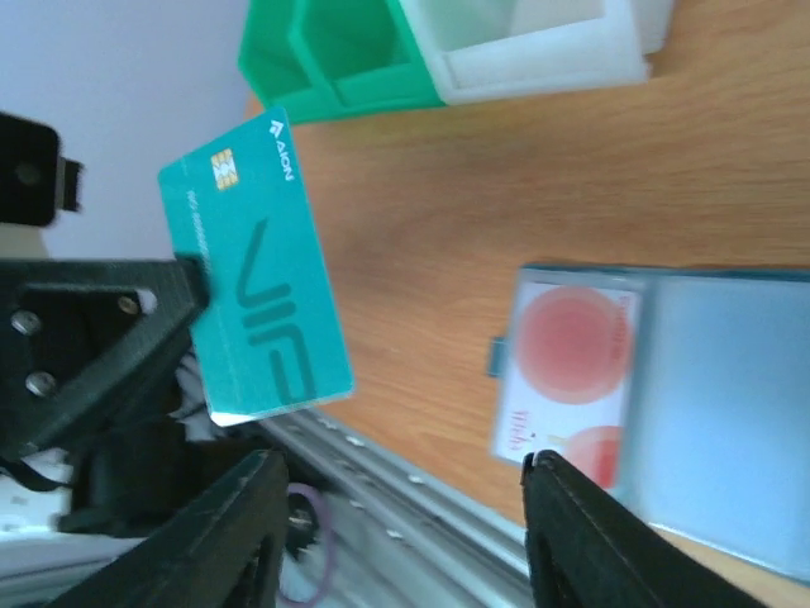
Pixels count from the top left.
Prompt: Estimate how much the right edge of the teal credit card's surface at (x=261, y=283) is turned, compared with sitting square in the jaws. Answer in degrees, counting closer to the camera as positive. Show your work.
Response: Normal (right, down, forward): x=-0.40, y=0.02, z=-0.92
Line between the fingertips: x=1.00, y=0.00, z=0.00
Result: 23

